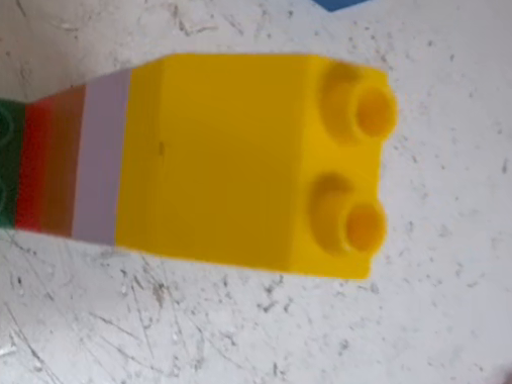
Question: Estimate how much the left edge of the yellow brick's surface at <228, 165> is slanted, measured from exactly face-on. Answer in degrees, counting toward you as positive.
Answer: -24

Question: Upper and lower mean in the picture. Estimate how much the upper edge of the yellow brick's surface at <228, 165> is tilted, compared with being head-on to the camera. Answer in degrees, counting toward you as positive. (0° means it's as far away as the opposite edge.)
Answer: -8

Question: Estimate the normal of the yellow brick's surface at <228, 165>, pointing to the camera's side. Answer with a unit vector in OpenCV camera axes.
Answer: (-0.37, -0.09, -0.92)

